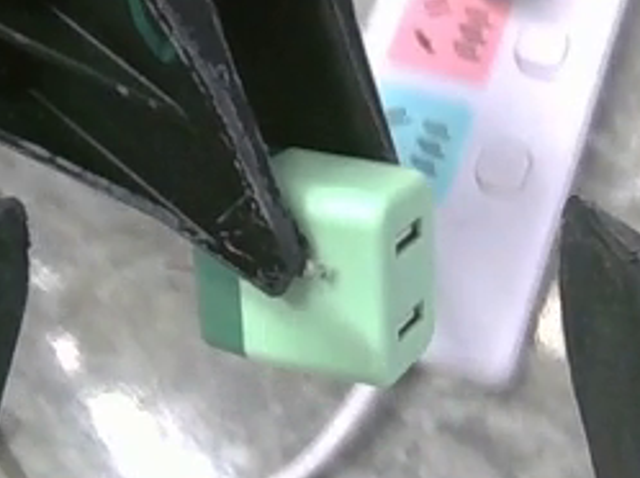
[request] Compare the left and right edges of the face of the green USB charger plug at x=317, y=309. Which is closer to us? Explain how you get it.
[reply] Normal (right, down, forward): x=-0.42, y=0.35, z=-0.83
Result: the right edge
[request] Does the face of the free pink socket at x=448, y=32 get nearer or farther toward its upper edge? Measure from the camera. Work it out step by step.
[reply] Normal (right, down, forward): x=-0.23, y=-0.27, z=-0.93
Result: farther
